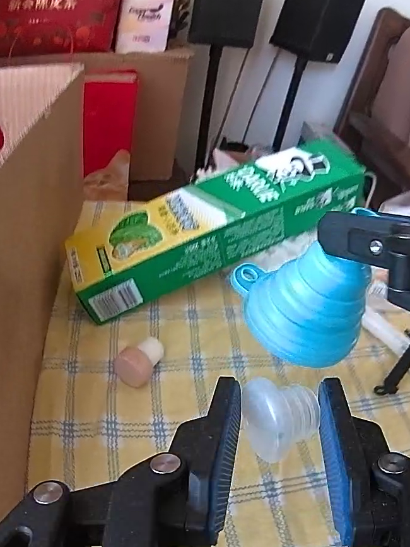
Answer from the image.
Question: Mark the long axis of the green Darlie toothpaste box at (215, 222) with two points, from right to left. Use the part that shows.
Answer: (360, 161) and (75, 293)

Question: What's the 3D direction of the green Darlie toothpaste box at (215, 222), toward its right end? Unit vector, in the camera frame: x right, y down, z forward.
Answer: x=0.89, y=-0.44, z=0.14

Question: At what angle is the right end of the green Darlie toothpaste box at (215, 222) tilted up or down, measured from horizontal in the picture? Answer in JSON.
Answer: {"direction": "up", "degrees": 25}

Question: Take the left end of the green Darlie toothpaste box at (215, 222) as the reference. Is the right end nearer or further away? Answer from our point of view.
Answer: further away

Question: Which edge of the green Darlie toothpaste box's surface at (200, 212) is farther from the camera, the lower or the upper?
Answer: the upper edge

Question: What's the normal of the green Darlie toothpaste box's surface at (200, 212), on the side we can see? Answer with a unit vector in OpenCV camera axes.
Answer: x=-0.16, y=-0.62, z=-0.77

